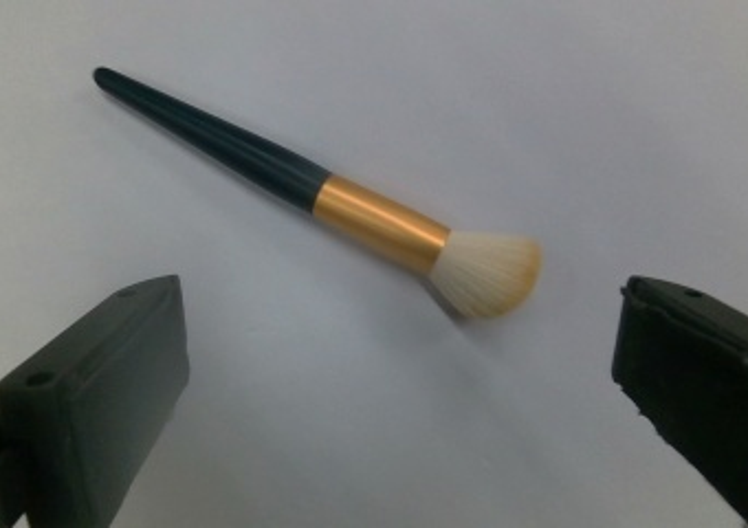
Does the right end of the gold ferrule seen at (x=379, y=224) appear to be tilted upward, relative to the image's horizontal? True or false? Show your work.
Ends: right (x=438, y=256); left (x=320, y=192)
Result: False.

